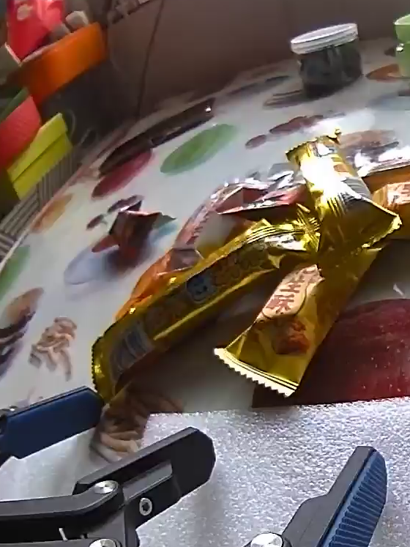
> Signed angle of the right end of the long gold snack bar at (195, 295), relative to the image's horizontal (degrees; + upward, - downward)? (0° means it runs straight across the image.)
36
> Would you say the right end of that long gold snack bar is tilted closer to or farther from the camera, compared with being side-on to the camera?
closer
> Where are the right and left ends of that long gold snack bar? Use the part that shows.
(310, 220) and (91, 381)
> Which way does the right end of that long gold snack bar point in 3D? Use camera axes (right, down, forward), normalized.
(0.82, -0.53, -0.23)
